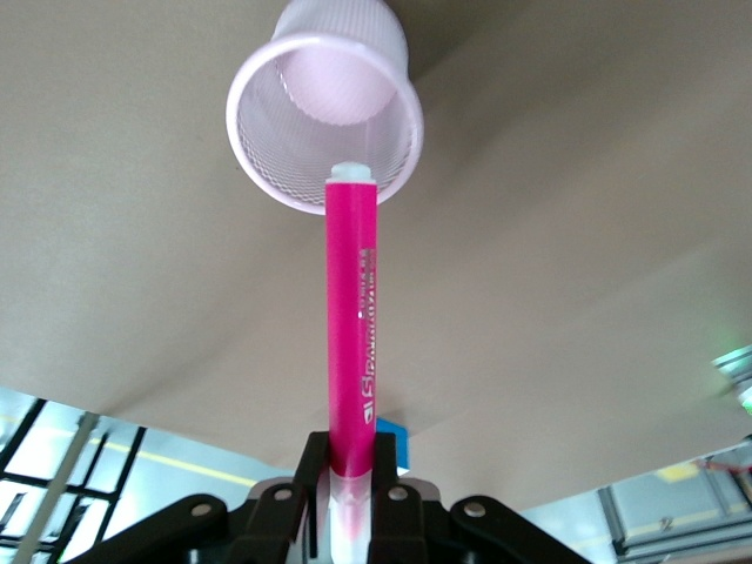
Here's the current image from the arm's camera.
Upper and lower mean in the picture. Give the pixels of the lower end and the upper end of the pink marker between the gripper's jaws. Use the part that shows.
<351, 563> and <352, 163>

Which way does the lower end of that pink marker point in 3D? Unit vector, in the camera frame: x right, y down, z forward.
(-0.01, 0.97, 0.23)

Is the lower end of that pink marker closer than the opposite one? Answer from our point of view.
No.

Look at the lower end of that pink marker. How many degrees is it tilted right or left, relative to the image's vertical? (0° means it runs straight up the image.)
0 deg.

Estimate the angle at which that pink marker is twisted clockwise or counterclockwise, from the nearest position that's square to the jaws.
2 deg clockwise.

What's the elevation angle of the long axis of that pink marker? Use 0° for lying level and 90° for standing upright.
33 deg.

